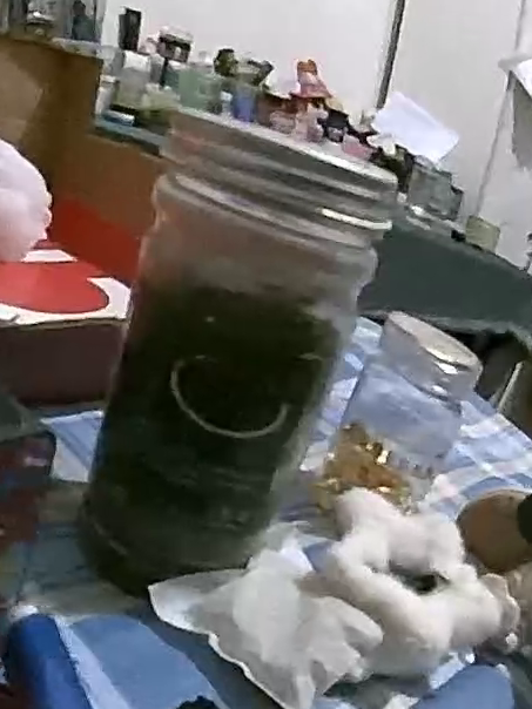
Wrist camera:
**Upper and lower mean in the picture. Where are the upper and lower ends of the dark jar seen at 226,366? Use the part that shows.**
294,133 and 138,595

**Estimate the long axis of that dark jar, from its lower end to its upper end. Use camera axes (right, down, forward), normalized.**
(0.35, -0.90, -0.27)

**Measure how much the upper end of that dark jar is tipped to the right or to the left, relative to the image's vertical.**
19 degrees right.

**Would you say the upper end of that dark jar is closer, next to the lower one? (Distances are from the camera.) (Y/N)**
Y

